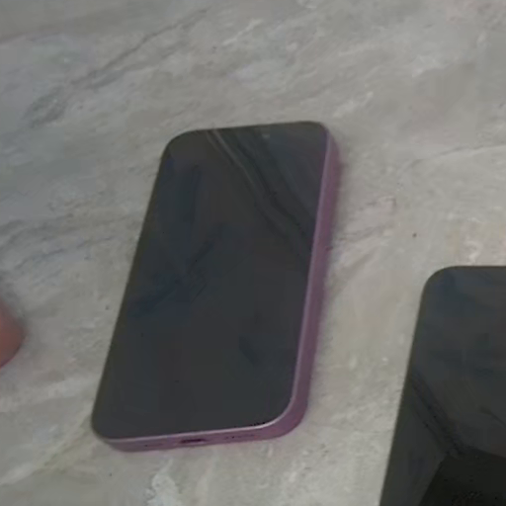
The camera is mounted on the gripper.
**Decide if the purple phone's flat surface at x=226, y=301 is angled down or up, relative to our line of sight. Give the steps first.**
Normal (right, down, forward): x=-0.46, y=-0.66, z=-0.60
Result: Up

